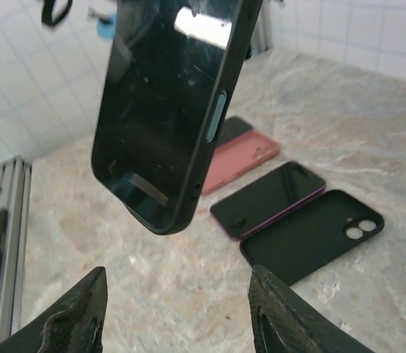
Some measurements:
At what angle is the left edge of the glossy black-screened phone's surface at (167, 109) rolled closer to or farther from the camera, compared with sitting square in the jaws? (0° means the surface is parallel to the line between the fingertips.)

Farther by 43°

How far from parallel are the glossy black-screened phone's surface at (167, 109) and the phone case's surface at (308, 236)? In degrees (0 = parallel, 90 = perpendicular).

49°

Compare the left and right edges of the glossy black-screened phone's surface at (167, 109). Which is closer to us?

Right

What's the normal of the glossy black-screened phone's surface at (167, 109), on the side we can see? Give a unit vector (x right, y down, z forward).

(-0.62, 0.01, -0.78)

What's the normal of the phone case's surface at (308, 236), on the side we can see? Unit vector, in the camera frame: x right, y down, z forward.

(-0.23, -0.71, -0.66)

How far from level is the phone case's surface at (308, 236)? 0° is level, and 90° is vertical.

1°

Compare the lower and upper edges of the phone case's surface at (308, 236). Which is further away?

Upper

